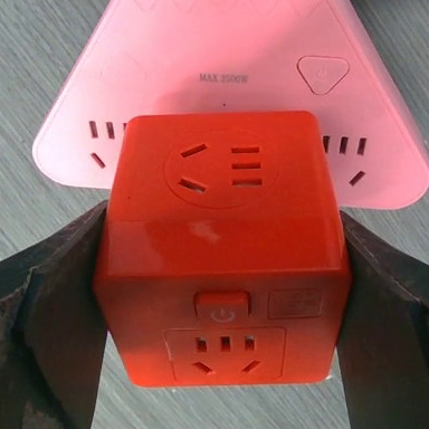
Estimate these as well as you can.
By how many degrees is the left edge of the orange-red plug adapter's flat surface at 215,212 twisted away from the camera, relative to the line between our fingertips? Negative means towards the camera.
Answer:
3
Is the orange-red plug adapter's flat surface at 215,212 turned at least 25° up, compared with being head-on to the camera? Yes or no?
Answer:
Yes.
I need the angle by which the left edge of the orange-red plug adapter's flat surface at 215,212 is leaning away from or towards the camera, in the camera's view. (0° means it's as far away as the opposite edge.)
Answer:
5° away.
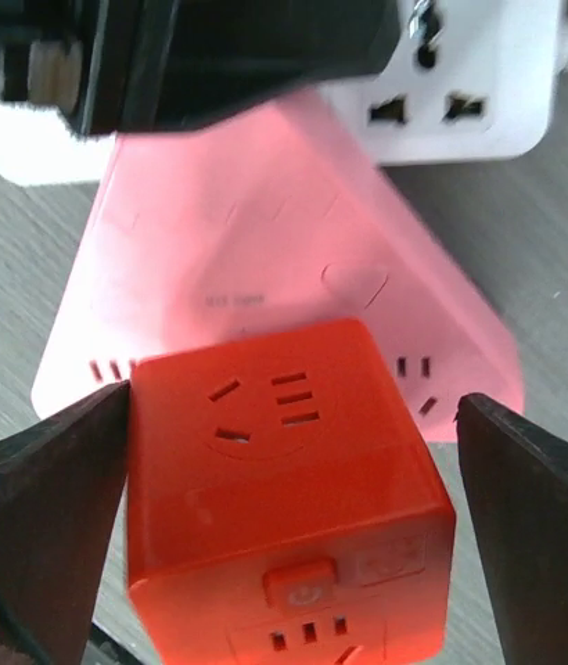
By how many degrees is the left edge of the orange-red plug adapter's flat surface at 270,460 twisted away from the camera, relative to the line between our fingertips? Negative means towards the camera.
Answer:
5
